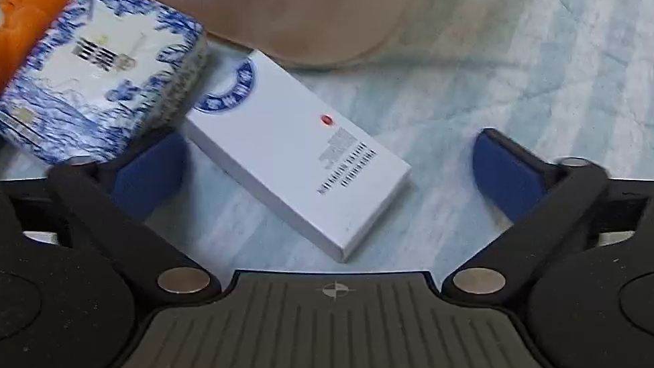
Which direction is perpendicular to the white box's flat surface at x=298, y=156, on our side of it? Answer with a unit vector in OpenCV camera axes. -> (0.03, -0.32, -0.95)
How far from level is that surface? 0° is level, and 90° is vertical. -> 1 deg
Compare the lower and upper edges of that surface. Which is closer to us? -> Lower
